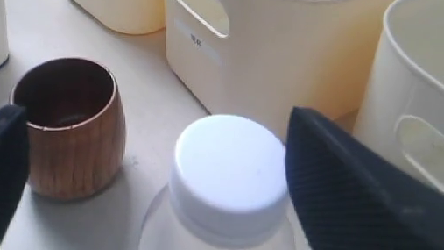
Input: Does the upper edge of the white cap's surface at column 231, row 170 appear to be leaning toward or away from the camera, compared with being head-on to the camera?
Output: Away from the camera.
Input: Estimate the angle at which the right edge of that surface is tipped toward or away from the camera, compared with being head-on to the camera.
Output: 8 degrees away from the camera.
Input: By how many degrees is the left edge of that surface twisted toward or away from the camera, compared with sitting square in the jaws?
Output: 2 degrees away from the camera.
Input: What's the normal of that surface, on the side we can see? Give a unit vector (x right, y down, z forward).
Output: [0.09, -0.67, -0.74]
